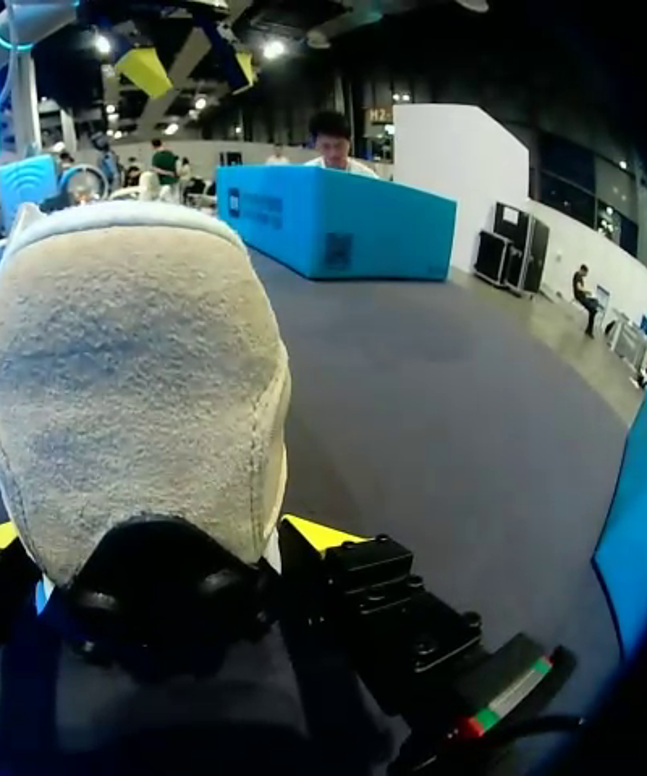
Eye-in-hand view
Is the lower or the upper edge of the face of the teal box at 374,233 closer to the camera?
The upper edge

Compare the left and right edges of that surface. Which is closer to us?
The left edge

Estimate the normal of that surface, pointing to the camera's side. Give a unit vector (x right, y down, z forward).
(0.52, 0.57, -0.64)

